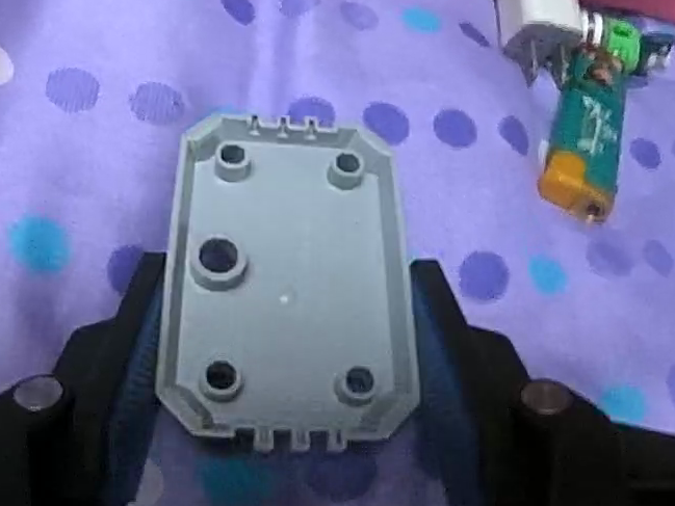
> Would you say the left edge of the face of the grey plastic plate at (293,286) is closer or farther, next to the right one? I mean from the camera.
Closer.
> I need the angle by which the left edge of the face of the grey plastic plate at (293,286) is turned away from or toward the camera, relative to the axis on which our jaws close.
Toward the camera by 7 deg.
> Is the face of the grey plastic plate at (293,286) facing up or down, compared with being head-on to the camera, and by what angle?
Up by 26 deg.
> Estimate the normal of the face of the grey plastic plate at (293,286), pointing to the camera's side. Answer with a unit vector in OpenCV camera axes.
(0.20, -0.48, -0.85)
